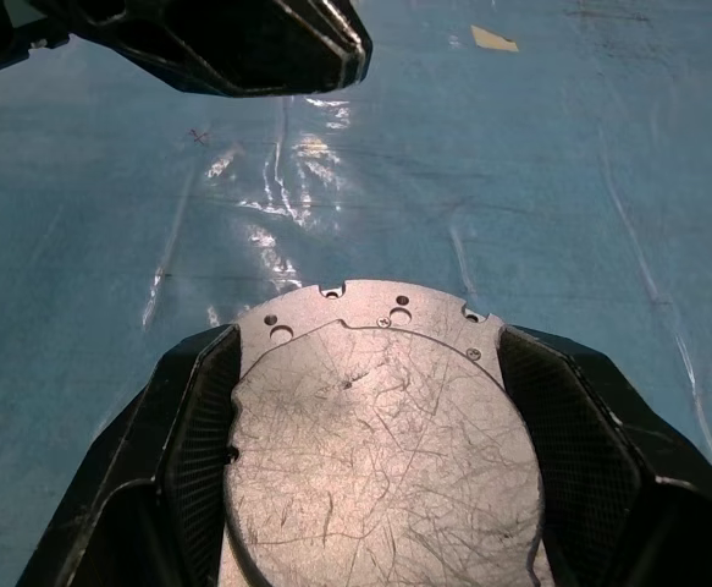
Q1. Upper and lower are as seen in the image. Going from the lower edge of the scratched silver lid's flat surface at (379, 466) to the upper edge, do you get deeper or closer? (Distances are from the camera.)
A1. deeper

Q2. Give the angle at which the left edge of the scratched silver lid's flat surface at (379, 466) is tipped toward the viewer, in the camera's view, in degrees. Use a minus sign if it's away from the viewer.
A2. 4

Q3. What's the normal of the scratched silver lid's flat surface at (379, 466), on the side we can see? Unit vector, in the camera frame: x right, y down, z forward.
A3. x=0.02, y=-0.67, z=-0.74

